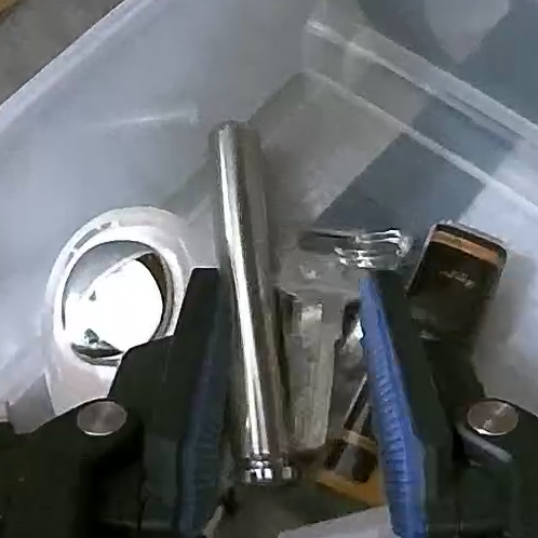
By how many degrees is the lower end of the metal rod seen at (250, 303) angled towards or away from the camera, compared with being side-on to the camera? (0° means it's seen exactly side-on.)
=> Towards by 24°
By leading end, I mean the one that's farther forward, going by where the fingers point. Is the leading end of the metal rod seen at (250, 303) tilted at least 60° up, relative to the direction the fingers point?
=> No
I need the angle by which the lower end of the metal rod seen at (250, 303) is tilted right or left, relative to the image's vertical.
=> Right by 6°
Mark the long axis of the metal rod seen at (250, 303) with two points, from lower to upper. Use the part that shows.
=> (270, 483) and (233, 122)
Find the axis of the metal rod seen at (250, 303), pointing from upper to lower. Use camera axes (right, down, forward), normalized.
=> x=0.10, y=0.90, z=-0.43
